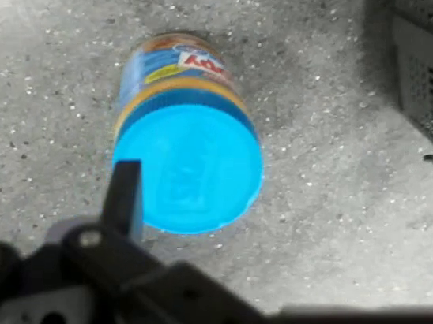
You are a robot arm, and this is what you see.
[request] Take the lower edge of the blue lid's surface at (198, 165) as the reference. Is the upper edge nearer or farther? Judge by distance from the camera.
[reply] nearer
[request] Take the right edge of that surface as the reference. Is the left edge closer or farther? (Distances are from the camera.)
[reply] closer
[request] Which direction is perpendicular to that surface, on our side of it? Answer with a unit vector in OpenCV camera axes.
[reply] [0.15, 0.54, -0.83]
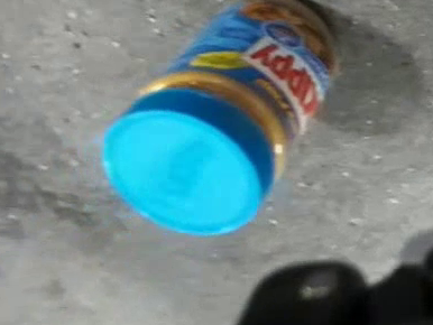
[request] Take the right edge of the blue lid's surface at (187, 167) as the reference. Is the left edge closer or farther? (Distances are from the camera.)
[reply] farther
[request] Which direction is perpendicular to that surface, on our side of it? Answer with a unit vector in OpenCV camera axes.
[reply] [-0.36, 0.63, -0.68]
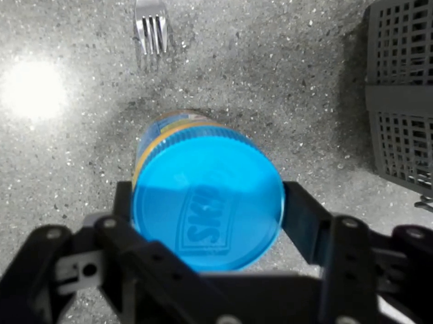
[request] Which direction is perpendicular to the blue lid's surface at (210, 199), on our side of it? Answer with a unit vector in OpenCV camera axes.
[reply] [0.19, 0.31, -0.93]
